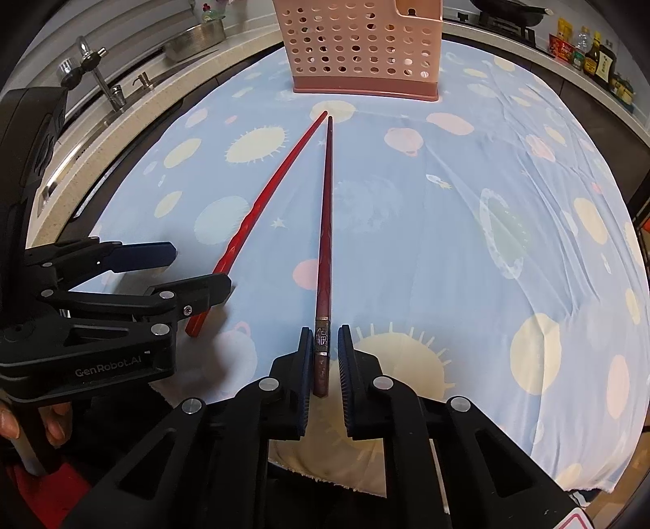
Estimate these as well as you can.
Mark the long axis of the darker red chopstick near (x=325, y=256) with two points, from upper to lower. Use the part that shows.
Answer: (x=330, y=116) and (x=320, y=397)
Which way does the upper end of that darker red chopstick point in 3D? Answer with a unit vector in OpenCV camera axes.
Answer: (0.03, -0.88, 0.48)
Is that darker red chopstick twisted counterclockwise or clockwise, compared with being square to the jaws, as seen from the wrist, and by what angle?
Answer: 2° CW
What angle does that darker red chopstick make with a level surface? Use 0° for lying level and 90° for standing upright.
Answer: 1°
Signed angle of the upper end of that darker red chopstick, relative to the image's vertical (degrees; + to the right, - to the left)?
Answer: 2
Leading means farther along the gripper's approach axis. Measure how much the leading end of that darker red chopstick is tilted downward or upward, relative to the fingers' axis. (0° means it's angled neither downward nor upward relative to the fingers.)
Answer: 48° up
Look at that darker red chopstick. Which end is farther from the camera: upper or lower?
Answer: Upper
